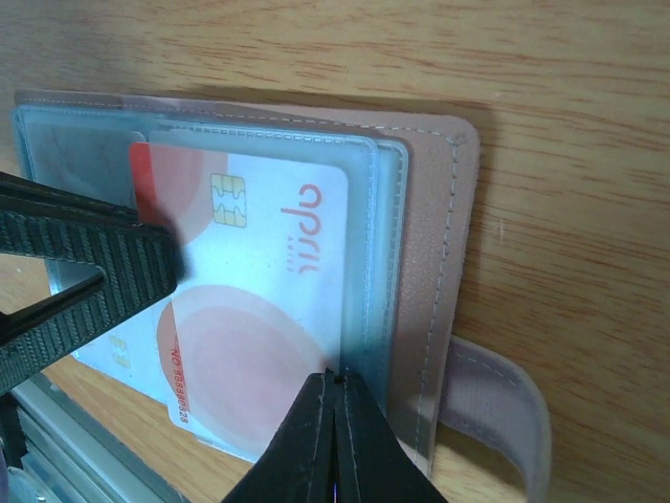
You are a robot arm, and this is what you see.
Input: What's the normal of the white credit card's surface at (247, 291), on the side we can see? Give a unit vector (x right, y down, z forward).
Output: x=-0.48, y=0.30, z=-0.82
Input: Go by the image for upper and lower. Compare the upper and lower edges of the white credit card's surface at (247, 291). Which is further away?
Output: The lower edge.
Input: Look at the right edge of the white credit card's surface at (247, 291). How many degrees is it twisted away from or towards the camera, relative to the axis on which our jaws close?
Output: 29° towards the camera.
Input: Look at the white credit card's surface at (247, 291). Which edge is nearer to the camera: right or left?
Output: The right edge.
